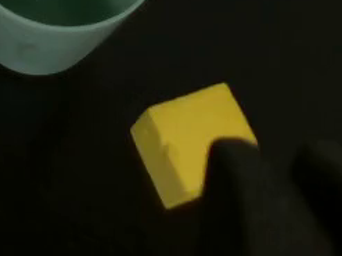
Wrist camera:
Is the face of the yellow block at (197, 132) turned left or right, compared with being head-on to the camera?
Right

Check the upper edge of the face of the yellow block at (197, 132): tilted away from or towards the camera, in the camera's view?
Away from the camera

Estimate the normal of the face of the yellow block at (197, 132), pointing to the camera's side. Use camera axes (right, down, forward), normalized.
[0.33, -0.19, -0.92]

